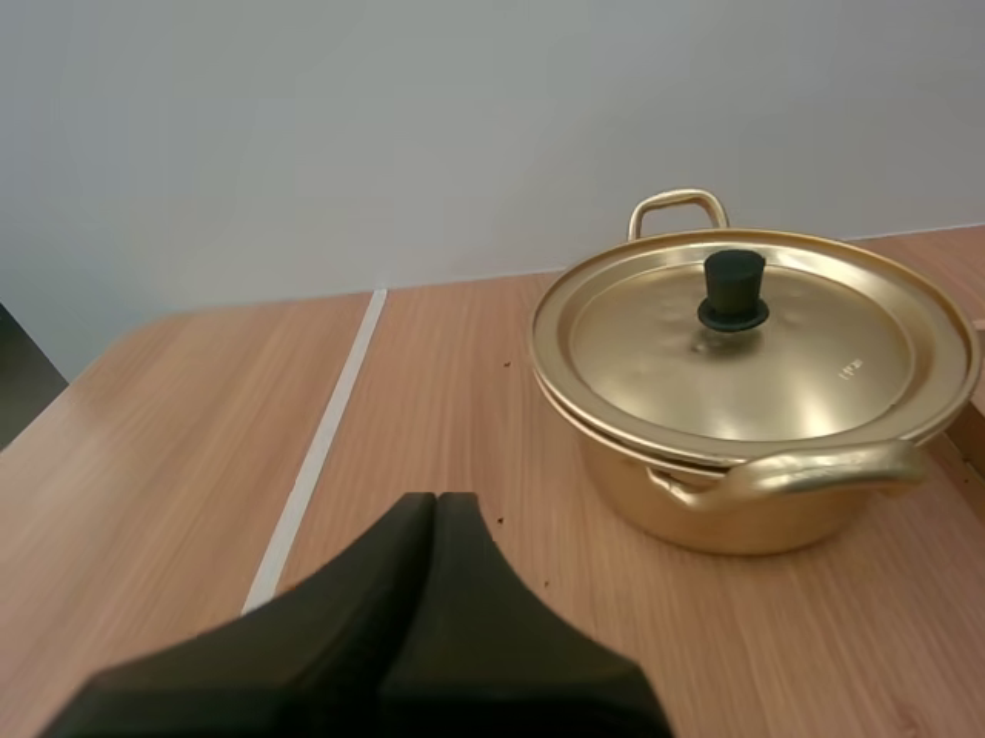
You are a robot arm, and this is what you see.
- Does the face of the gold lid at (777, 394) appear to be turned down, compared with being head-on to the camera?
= No
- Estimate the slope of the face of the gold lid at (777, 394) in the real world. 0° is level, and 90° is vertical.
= 1°
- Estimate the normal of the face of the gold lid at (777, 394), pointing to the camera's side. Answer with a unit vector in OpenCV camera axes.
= (-0.17, -0.78, -0.60)
